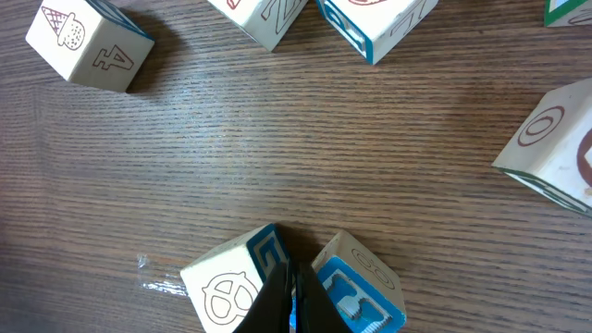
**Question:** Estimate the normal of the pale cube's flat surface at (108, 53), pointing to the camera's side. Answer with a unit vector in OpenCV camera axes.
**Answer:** x=0.74, y=0.66, z=-0.16

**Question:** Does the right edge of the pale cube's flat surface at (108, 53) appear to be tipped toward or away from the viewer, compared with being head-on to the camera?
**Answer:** away

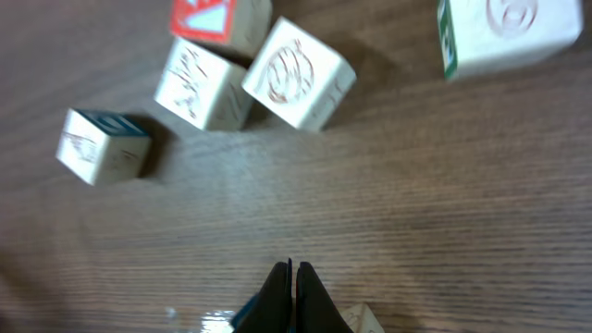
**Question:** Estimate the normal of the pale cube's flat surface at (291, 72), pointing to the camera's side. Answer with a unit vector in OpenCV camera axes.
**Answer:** x=-0.34, y=0.09, z=-0.94

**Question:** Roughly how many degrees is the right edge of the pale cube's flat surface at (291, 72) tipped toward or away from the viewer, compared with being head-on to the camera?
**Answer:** toward by 21 deg

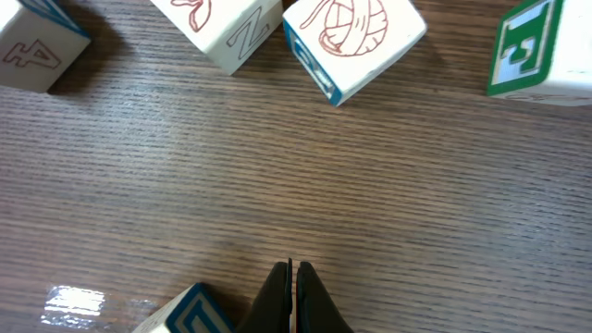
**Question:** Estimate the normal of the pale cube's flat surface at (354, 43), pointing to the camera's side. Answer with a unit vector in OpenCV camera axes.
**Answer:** x=-0.05, y=0.08, z=-1.00

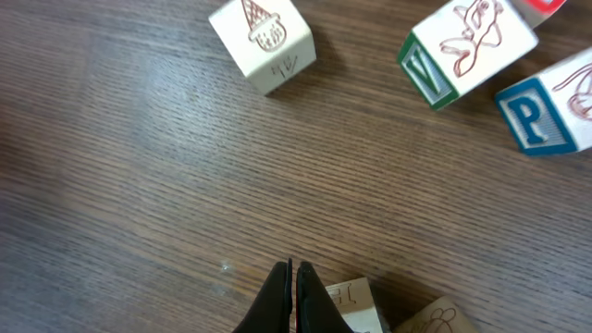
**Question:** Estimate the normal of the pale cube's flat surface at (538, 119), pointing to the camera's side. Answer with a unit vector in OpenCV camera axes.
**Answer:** x=-0.89, y=0.45, z=0.10

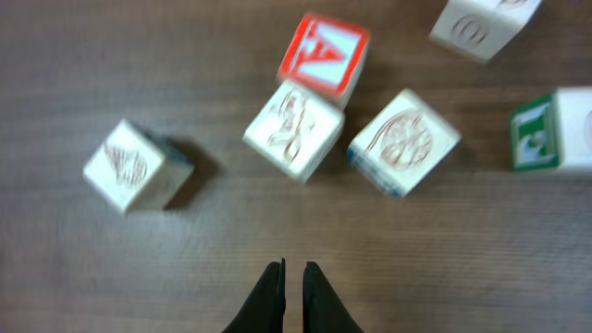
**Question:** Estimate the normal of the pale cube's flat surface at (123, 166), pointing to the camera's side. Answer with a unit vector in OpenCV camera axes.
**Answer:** x=-0.12, y=-0.13, z=-0.98

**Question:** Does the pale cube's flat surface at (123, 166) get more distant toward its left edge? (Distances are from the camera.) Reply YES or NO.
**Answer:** YES

